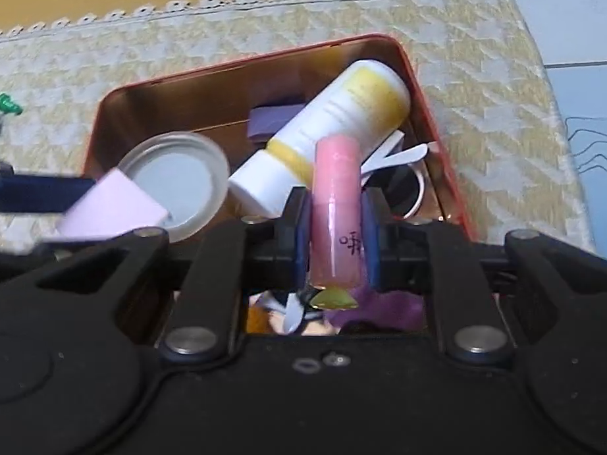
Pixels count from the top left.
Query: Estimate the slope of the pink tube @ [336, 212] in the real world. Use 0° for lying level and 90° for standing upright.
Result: 7°
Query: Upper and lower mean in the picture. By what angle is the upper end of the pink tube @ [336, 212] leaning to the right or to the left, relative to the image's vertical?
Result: 1° left
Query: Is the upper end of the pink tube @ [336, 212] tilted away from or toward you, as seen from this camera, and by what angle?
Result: 37° away
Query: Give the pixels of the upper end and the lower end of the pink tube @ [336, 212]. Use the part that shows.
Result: [335, 135] and [337, 289]
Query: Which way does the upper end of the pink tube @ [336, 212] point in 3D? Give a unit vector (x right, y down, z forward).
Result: x=0.03, y=-0.83, z=0.56
